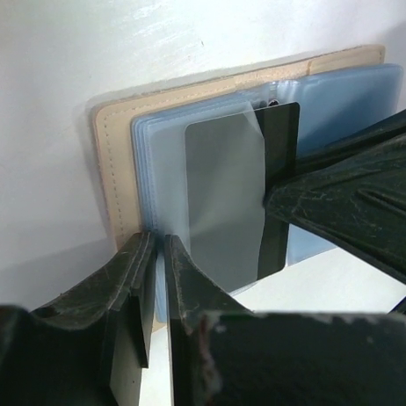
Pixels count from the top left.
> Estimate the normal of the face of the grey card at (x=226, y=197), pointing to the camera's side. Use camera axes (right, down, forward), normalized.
[0.52, 0.36, -0.77]
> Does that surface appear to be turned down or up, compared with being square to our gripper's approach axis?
up
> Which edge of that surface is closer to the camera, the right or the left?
left
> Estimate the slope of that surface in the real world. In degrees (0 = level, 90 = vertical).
5 degrees
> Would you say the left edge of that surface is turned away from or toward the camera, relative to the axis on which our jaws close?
toward
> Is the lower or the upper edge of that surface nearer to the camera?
upper
